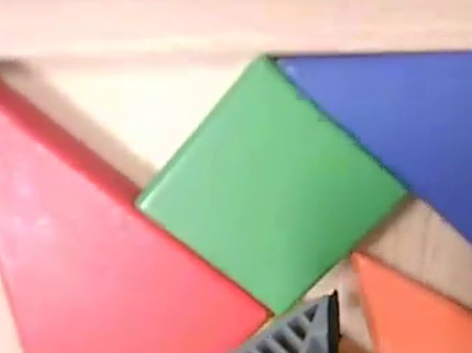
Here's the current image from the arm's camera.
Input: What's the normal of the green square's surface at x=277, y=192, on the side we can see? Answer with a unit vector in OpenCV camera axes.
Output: (-0.14, 0.33, -0.93)
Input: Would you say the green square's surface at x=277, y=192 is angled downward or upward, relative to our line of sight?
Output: Downward
